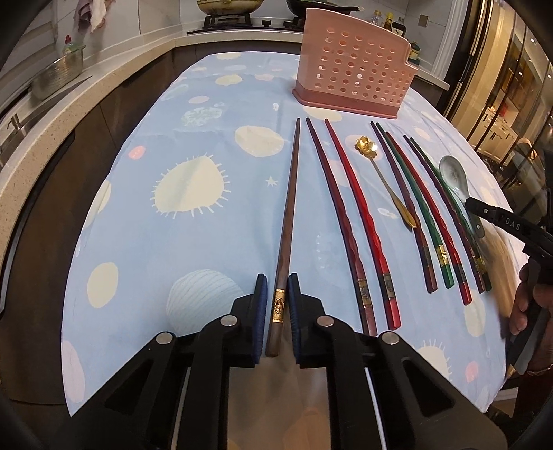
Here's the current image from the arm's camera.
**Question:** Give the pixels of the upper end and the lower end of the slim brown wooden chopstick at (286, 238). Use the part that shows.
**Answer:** (298, 118) and (272, 357)

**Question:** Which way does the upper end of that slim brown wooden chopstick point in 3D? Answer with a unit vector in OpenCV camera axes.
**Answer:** x=0.12, y=-0.82, z=0.55

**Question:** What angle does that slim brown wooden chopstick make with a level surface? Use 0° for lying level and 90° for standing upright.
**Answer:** 1°

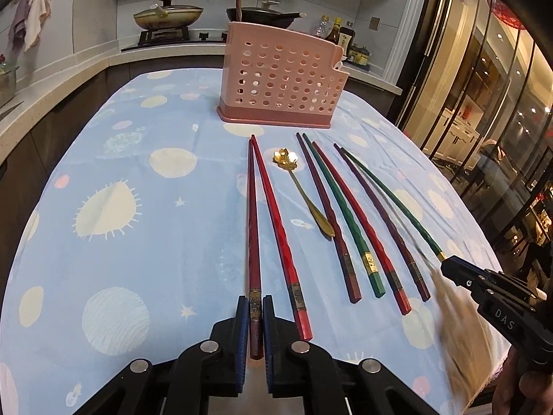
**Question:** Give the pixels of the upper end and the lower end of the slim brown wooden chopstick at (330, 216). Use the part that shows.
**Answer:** (297, 132) and (356, 302)

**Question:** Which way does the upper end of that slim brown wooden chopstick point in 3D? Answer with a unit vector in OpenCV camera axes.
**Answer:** x=-0.12, y=-0.72, z=0.69

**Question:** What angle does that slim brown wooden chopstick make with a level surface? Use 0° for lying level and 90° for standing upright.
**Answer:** 0°

